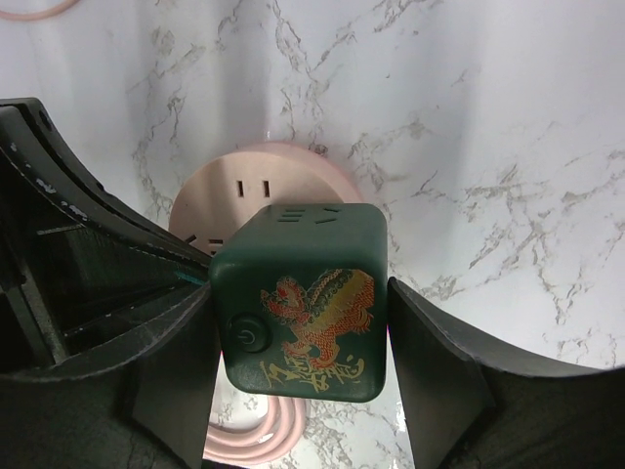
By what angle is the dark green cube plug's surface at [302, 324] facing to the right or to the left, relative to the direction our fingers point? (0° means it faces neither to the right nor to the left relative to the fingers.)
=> to the left by 11°
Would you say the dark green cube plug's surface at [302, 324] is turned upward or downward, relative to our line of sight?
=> downward
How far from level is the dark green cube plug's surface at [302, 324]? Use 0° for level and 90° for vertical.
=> 4°
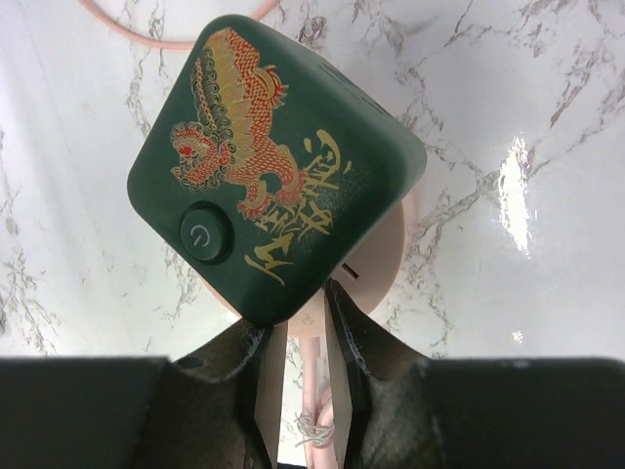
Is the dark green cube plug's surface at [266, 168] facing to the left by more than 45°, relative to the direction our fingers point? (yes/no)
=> no
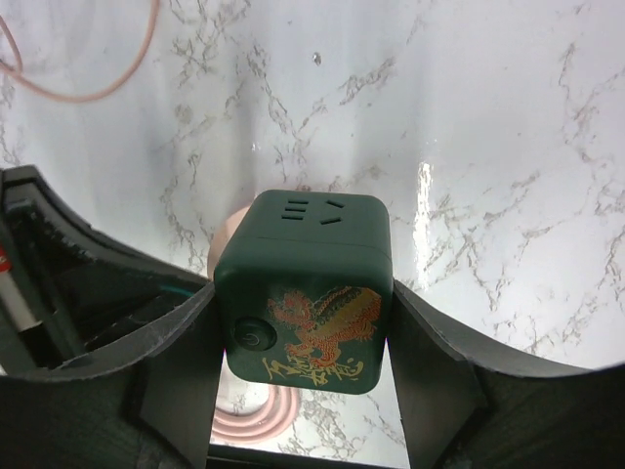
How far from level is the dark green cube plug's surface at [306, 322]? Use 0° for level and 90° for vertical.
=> 10°
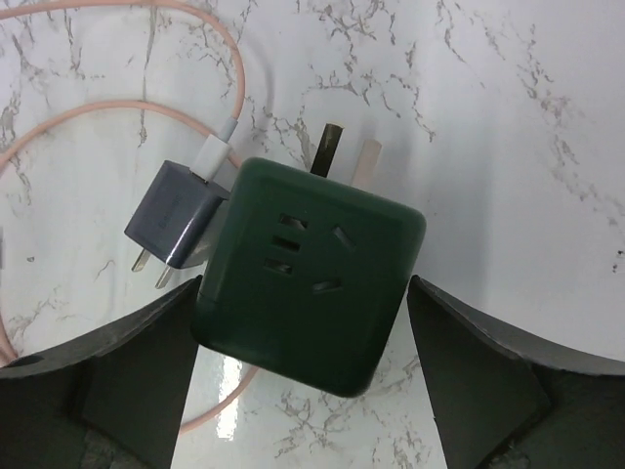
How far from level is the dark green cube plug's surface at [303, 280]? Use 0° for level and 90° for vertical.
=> 5°
